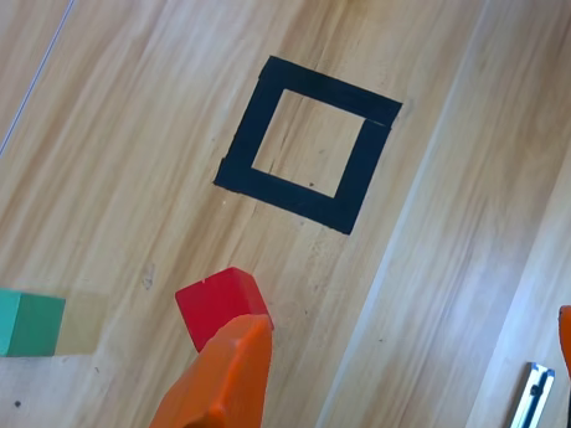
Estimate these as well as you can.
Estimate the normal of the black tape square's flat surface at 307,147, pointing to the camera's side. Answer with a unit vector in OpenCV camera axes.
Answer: x=-0.21, y=-0.27, z=-0.94
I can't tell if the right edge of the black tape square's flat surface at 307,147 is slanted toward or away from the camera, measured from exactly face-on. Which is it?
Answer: toward
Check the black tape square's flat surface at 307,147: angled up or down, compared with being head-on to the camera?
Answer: up
